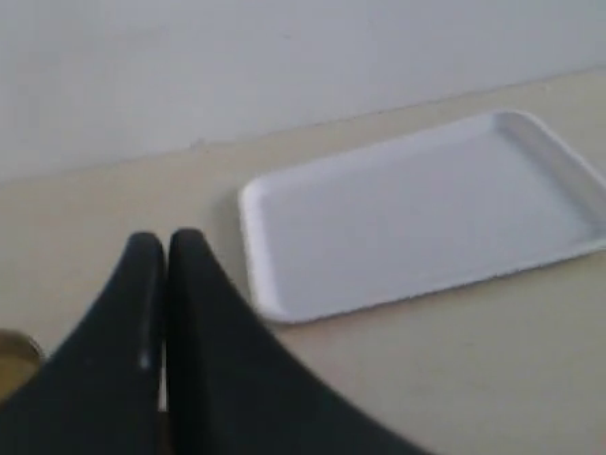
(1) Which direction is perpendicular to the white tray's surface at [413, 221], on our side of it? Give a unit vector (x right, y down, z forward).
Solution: [-0.21, -0.78, -0.59]
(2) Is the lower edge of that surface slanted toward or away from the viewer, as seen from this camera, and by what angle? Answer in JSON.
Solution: {"direction": "toward", "degrees": 52}
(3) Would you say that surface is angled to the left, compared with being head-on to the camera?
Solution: yes
